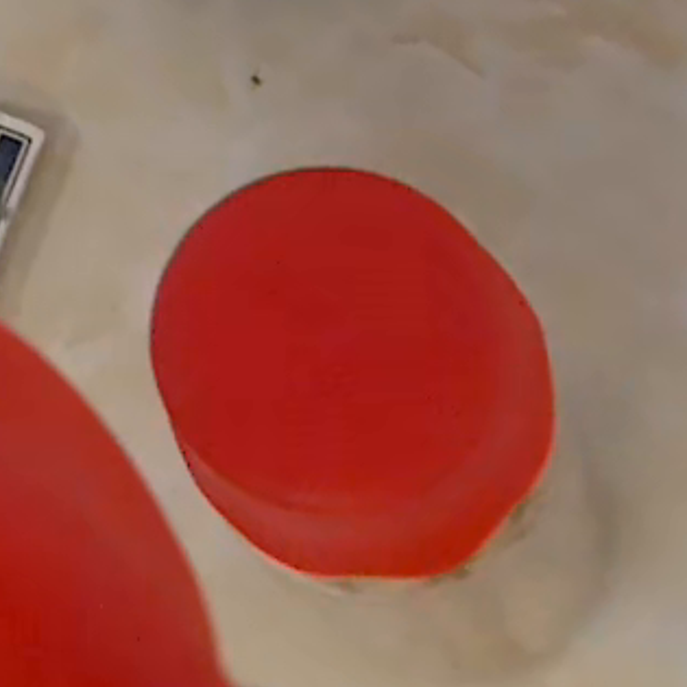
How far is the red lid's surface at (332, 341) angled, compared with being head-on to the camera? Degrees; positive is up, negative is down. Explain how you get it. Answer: Normal (right, down, forward): (-0.13, -0.29, -0.95)
Result: 17
